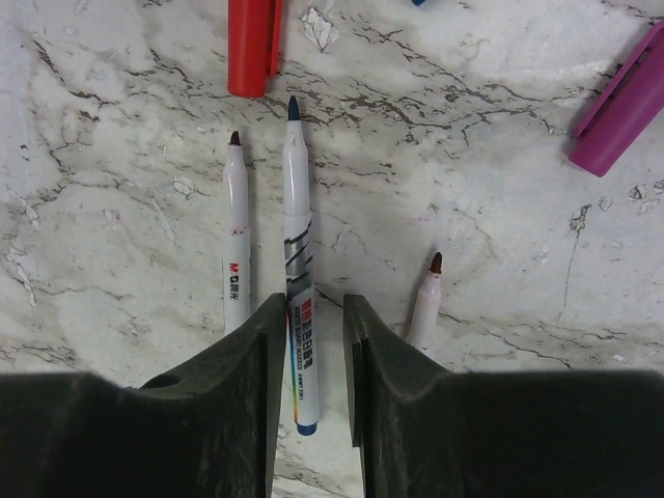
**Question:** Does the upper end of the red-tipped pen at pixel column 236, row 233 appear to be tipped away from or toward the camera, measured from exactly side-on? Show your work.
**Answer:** Ends: upper column 236, row 131; lower column 236, row 334
Axis, lower to upper (right, down, forward): x=0.07, y=-0.94, z=-0.33
Result: Toward the camera.

